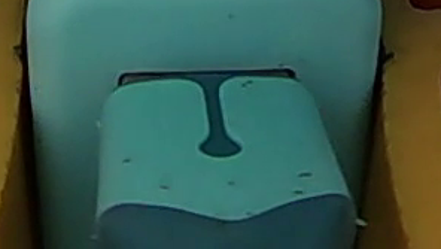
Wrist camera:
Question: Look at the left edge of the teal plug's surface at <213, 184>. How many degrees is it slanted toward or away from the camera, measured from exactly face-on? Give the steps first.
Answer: Normal (right, down, forward): x=0.03, y=-0.65, z=-0.76
Result: Toward the camera by 2 degrees

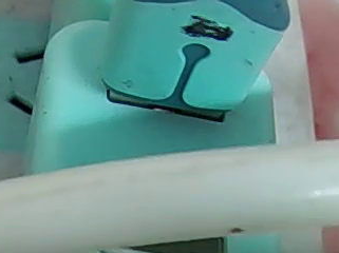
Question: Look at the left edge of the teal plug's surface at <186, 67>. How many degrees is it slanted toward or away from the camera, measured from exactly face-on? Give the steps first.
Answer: Normal (right, down, forward): x=0.01, y=0.65, z=-0.76
Result: Toward the camera by 2 degrees

